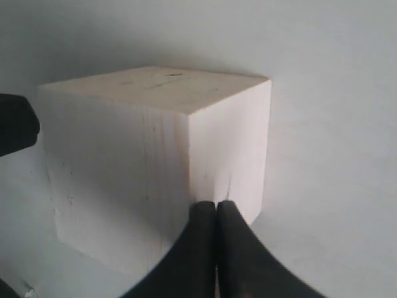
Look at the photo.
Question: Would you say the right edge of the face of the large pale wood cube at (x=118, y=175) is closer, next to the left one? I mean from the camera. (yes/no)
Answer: yes

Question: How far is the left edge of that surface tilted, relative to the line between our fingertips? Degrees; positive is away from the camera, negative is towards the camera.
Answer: 30

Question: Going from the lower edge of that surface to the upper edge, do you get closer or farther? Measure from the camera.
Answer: closer

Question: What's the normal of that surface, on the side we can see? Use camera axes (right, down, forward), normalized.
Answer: (-0.53, 0.27, -0.80)

